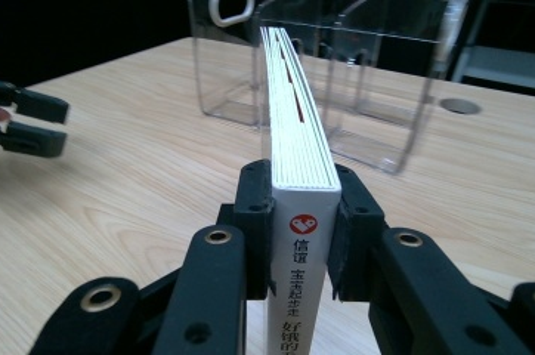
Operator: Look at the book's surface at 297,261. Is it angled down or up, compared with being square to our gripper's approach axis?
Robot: Down
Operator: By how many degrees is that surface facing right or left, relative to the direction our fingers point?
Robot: 1° right
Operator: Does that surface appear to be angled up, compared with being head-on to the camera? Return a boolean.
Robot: False
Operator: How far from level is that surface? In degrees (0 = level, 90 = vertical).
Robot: 83°
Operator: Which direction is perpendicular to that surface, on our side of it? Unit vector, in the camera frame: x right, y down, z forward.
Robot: x=0.01, y=0.50, z=-0.86
